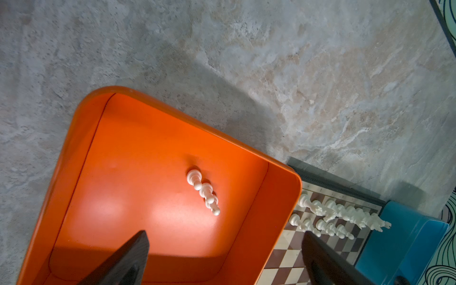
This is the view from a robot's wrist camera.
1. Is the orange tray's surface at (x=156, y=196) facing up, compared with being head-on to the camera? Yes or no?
no
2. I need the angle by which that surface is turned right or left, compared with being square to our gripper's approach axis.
right by 21°
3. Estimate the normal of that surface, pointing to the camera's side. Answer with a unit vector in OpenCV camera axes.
(0.38, 0.24, -0.89)
